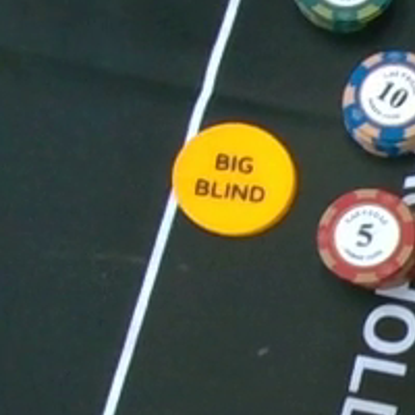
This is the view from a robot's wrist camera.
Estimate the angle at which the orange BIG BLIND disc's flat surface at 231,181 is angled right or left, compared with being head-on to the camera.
left by 34°

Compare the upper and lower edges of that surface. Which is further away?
the upper edge

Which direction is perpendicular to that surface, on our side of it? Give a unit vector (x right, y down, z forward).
[-0.54, -0.33, -0.77]

